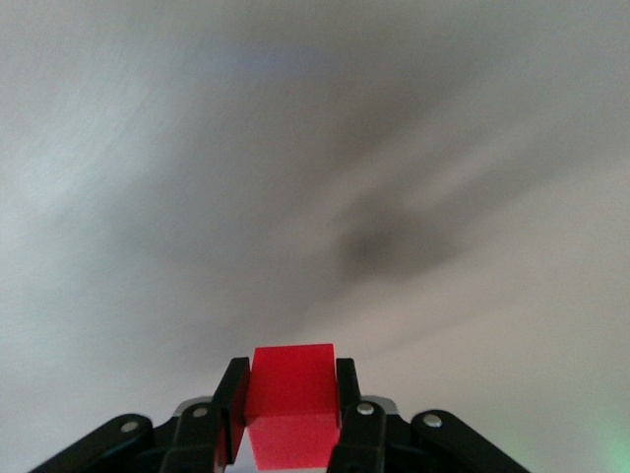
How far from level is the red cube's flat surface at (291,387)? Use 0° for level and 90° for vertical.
78°
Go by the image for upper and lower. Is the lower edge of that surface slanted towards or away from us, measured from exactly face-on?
Towards
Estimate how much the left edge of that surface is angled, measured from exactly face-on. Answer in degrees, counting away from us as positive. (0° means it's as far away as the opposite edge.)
6
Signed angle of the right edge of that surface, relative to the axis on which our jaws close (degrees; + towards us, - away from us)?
2
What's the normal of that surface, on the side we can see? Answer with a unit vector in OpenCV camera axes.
(-0.04, -0.89, -0.46)
